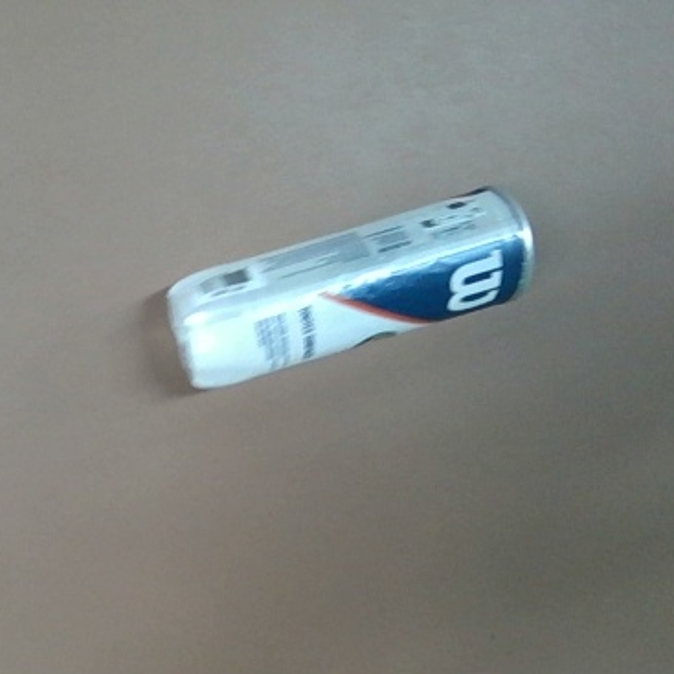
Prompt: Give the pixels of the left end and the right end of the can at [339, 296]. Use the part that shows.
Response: [176, 349] and [531, 233]

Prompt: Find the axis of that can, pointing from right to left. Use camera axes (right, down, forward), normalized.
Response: [-0.91, 0.29, -0.29]

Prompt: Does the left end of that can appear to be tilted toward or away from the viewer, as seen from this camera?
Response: Toward the viewer

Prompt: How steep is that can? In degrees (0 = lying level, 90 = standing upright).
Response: 0 degrees

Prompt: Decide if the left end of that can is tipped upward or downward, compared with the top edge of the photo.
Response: Downward

